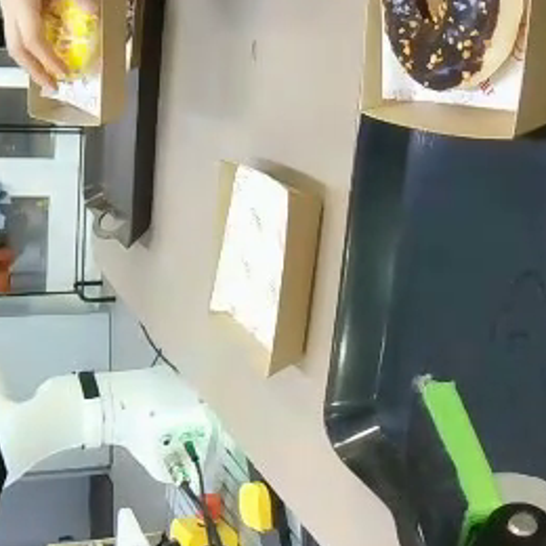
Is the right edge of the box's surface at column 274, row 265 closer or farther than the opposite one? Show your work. Normal (right, down, forward): x=-0.89, y=0.06, z=-0.45
Result: Closer.
